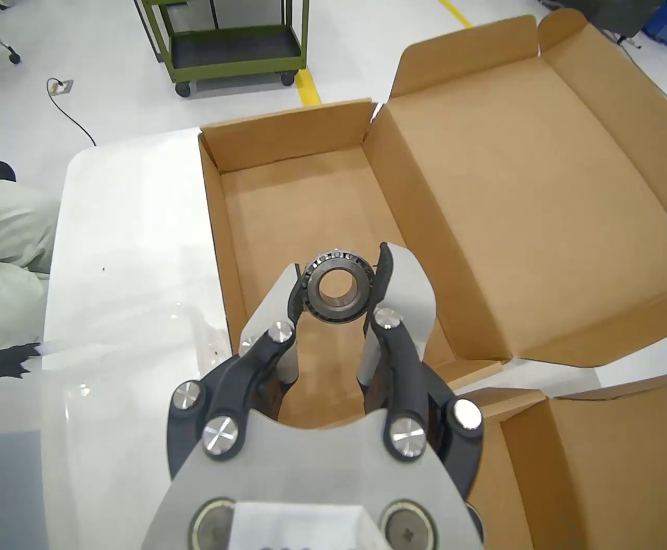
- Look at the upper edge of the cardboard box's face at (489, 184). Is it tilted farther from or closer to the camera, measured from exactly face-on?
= farther
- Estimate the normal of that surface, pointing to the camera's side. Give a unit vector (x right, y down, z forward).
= x=-0.20, y=-0.24, z=-0.95
